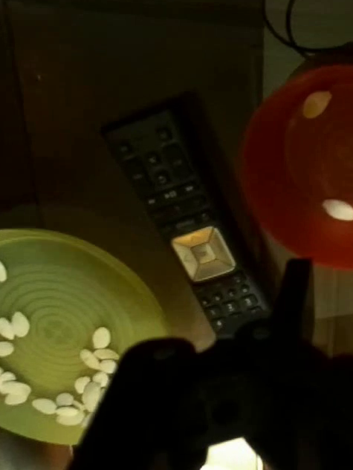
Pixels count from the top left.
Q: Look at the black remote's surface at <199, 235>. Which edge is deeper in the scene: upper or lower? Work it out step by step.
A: Normal (right, down, forward): [-0.30, 0.43, -0.85]
Result: lower
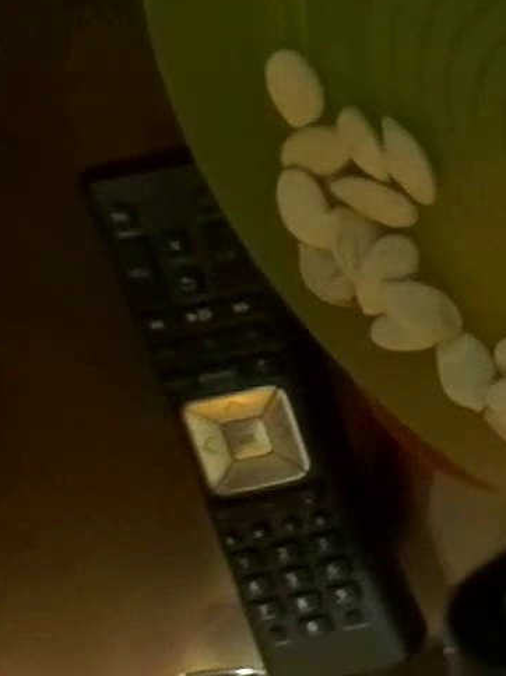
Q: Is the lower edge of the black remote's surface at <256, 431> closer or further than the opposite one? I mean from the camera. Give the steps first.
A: Normal (right, down, forward): [-0.40, 0.34, -0.85]
Result: further
